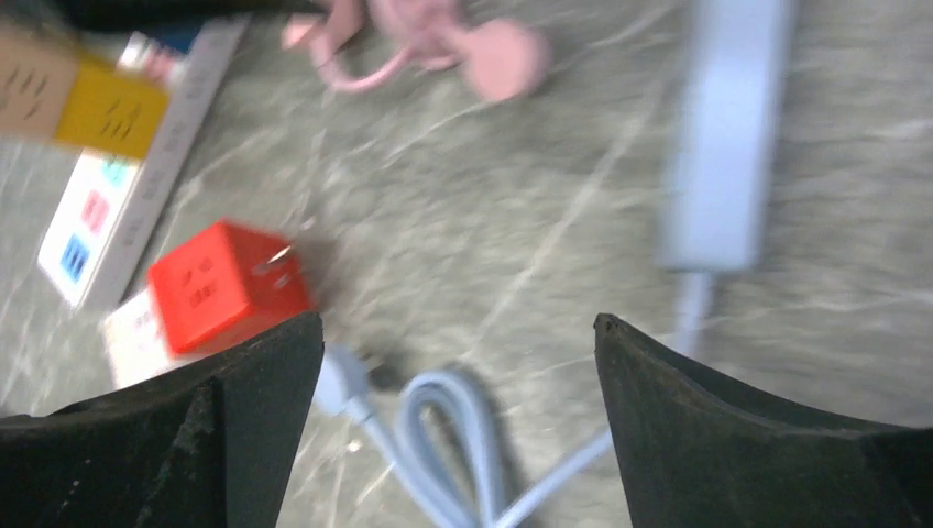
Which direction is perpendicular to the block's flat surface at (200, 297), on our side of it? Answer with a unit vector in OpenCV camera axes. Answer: x=-0.33, y=-0.14, z=-0.93
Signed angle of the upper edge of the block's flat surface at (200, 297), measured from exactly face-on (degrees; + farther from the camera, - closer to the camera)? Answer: 8
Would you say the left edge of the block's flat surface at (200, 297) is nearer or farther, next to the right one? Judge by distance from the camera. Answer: Farther.
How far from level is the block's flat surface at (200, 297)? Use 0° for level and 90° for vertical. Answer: 8 degrees.
